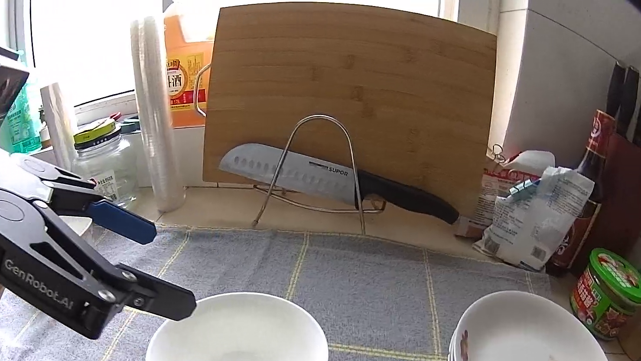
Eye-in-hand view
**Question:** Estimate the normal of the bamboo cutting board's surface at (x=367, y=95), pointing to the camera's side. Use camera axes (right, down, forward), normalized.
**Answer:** [-0.13, 0.08, -0.99]

